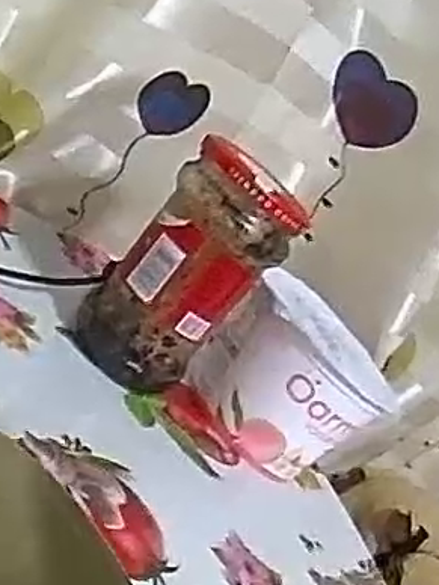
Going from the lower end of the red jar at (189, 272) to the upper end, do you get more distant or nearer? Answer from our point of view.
nearer
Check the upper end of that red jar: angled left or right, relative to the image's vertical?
right
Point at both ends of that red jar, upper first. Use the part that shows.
(268, 170) and (107, 373)
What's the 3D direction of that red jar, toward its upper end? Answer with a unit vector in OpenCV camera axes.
x=0.64, y=-0.73, z=-0.23
